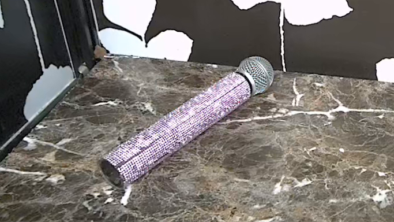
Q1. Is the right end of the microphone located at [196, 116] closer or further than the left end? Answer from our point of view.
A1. Further.

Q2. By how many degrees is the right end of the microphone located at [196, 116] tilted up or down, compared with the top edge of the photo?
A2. 35 degrees up.

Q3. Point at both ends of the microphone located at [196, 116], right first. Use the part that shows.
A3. [270, 64] and [107, 179]

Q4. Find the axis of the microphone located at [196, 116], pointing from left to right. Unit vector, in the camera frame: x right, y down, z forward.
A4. x=0.70, y=-0.50, z=0.51

